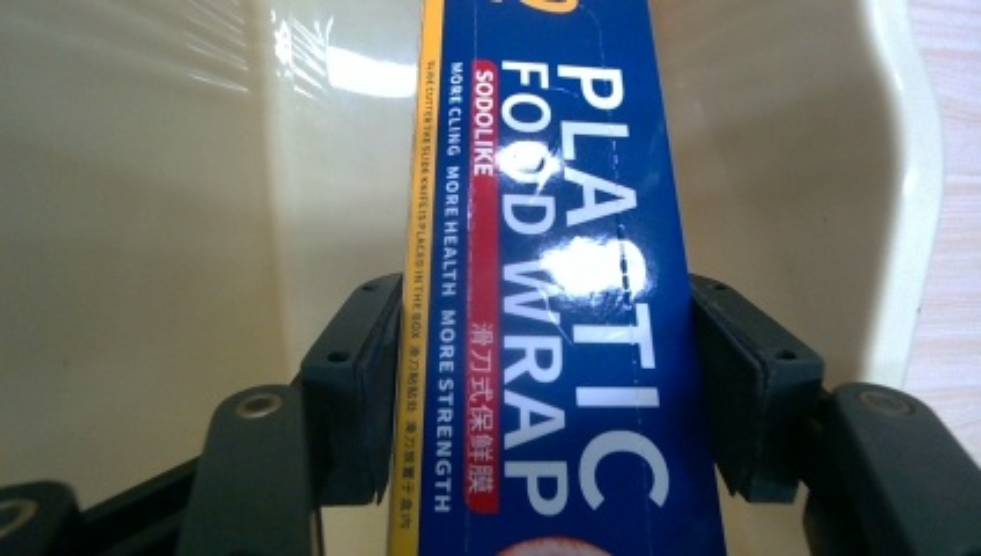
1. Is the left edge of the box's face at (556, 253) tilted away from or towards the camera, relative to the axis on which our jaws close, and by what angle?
4 degrees towards
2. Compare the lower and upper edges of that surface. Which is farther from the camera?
upper
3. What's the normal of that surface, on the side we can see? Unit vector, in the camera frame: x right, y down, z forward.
x=0.07, y=-0.32, z=-0.95
